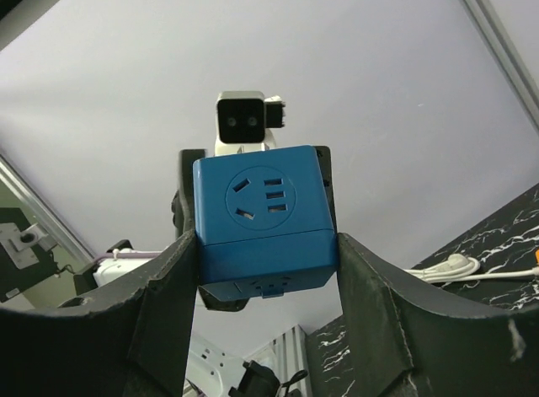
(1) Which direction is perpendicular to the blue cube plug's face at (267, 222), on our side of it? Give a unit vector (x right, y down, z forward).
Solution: x=-0.01, y=-0.34, z=-0.94
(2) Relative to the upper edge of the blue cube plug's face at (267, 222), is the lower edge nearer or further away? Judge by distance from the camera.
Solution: nearer
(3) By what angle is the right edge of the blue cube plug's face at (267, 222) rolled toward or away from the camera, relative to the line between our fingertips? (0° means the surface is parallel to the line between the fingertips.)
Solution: 0°
